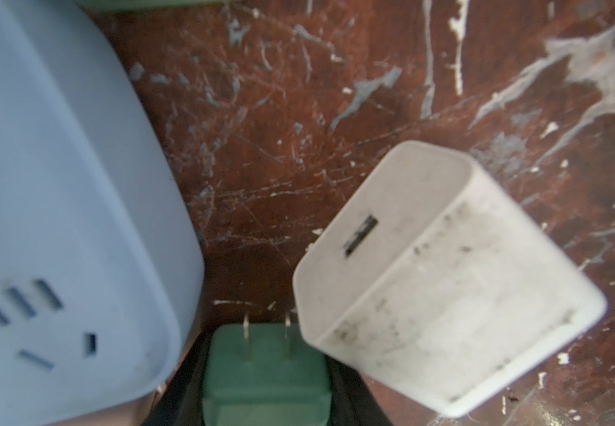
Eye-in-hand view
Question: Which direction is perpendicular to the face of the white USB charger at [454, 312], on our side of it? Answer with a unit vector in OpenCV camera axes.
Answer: x=0.18, y=0.38, z=-0.90

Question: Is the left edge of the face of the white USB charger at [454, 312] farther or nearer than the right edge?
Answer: nearer

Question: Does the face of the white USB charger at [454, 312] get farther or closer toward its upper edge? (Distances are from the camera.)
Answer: closer

